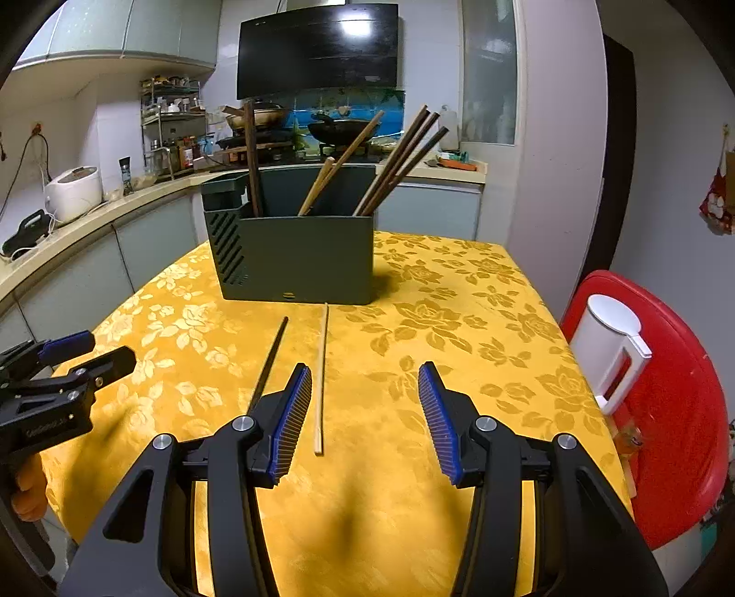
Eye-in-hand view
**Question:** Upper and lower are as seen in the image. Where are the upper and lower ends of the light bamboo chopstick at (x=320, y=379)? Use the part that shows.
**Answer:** (x=325, y=303) and (x=317, y=455)

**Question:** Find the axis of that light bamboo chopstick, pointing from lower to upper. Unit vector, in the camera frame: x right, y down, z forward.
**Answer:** (-0.08, -0.52, 0.85)

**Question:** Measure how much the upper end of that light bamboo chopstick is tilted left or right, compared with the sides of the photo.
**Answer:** 3 degrees right.

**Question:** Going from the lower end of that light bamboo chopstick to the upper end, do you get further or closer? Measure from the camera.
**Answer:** Further.

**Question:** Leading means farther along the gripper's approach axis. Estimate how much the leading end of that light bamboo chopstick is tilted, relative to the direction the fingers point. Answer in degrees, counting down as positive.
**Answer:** -17

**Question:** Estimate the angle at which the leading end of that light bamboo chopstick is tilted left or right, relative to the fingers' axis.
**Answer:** 4 degrees left.

